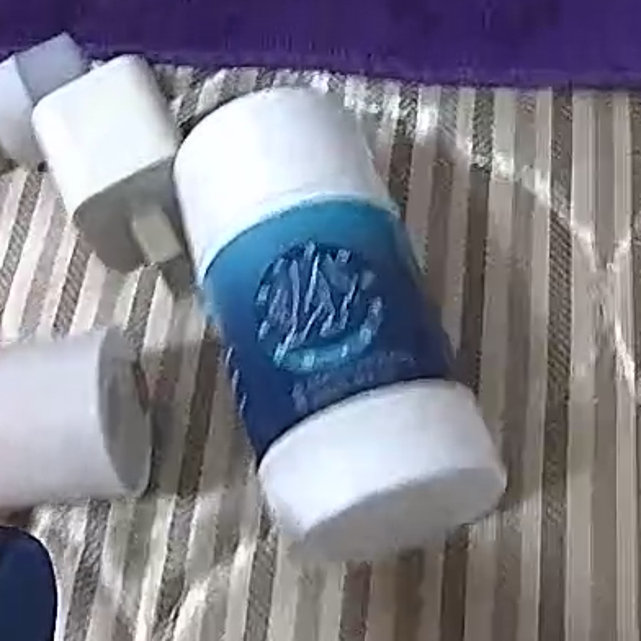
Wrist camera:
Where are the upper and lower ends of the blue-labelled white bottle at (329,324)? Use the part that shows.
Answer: (257,93) and (408,554)
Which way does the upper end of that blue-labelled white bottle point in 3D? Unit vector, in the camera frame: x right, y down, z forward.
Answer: x=-0.27, y=-0.85, z=0.46
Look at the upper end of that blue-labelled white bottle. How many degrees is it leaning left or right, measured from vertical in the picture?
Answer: 18° left
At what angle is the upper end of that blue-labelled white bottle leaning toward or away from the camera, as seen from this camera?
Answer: 29° away
